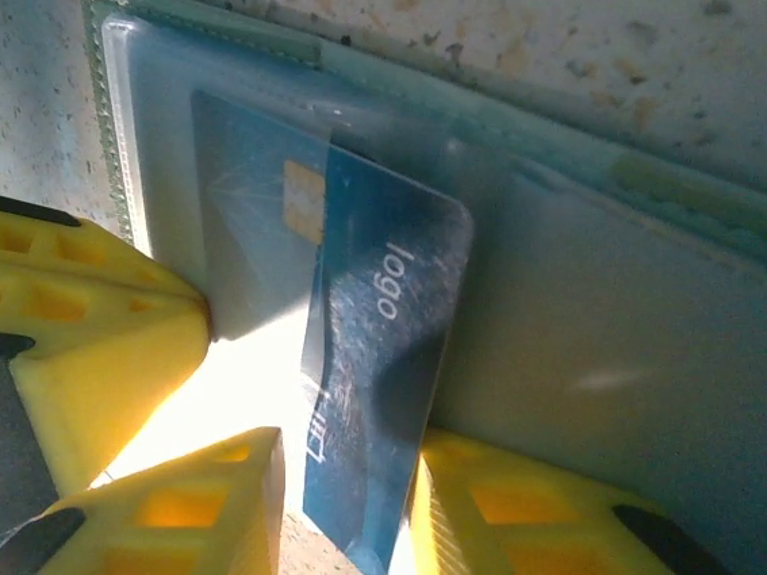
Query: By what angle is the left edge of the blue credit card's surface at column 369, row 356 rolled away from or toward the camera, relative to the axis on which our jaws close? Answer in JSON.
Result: {"direction": "away", "degrees": 42}
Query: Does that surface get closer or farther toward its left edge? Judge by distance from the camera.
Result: Farther
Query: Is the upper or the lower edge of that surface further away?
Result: The lower edge
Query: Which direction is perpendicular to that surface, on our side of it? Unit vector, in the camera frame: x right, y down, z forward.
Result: [-0.61, 0.36, -0.71]
